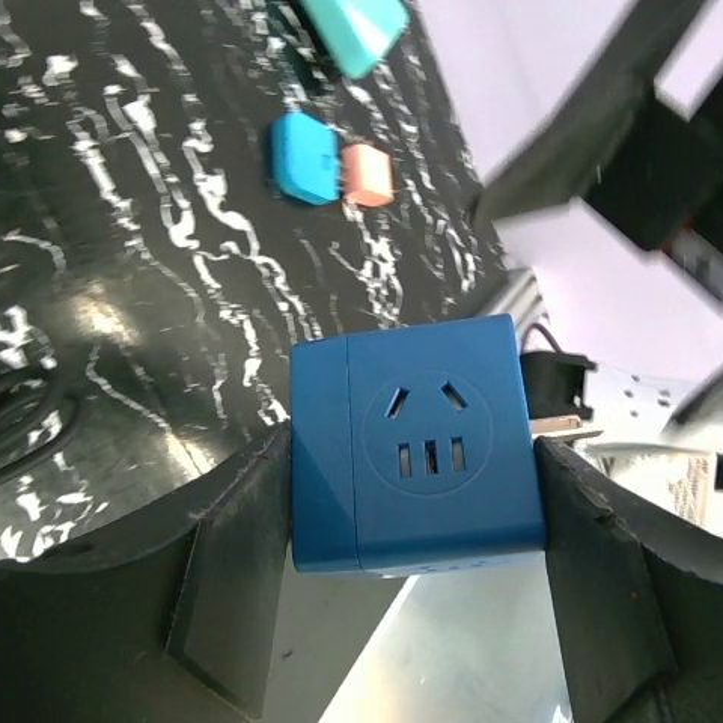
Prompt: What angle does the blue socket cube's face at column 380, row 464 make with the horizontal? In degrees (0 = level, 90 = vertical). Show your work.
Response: Normal (right, down, forward): (-0.21, -0.38, -0.90)
Up: (0.74, -0.13, -0.66)
Result: 61 degrees

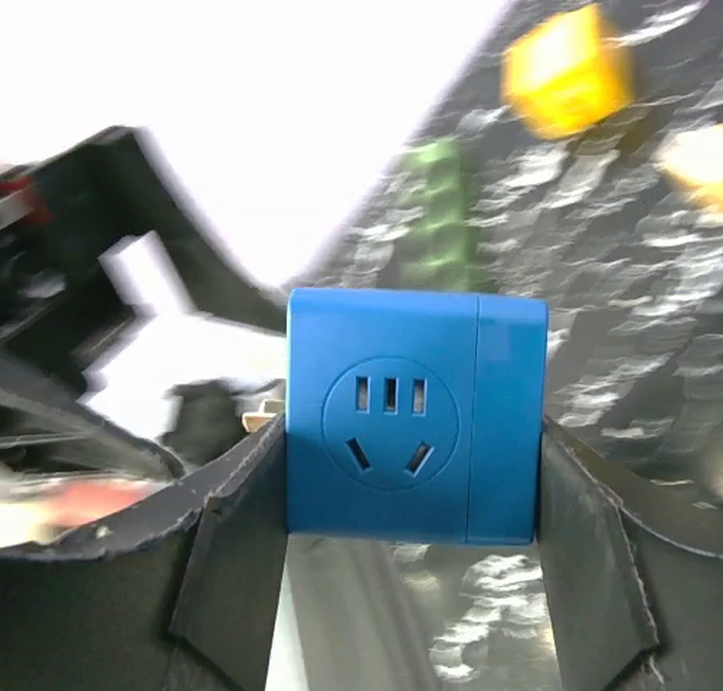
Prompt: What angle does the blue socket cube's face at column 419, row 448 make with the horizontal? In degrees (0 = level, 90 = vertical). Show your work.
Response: Normal (right, down, forward): (-0.13, 0.02, -0.99)
Up: (-0.77, -0.35, -0.53)
Result: 52 degrees

